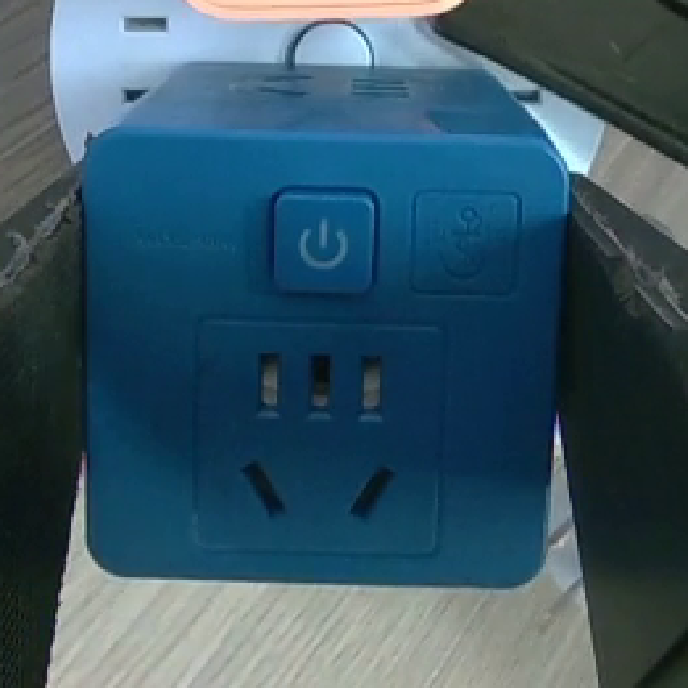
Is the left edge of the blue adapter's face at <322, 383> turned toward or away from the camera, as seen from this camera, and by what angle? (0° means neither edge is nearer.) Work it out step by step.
Normal (right, down, forward): [-0.01, 0.28, -0.96]
Result: Away by 2°.
